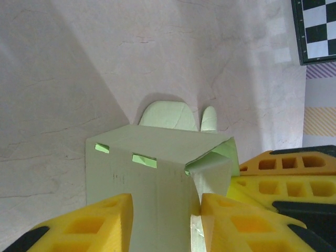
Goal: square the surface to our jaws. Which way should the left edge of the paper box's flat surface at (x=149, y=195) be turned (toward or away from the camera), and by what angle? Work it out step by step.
Normal (right, down, forward): [-0.69, 0.07, -0.72]
Line between the fingertips: [1.00, -0.01, 0.01]
Result: turn it 44 deg toward the camera

